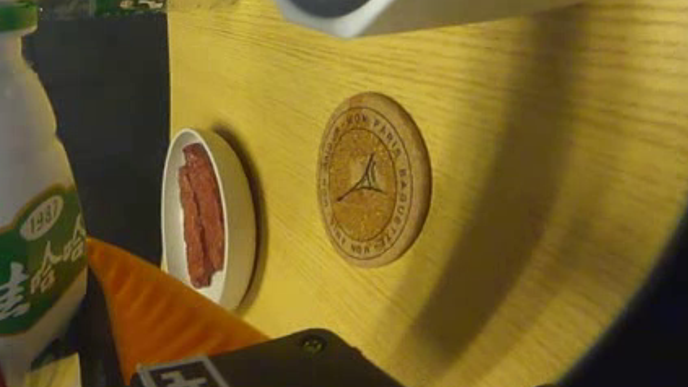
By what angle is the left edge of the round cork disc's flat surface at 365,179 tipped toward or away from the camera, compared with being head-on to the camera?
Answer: Away by 58°
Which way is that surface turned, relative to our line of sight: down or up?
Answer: Down
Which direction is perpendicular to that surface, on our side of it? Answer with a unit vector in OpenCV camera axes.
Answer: [-0.86, 0.14, -0.49]
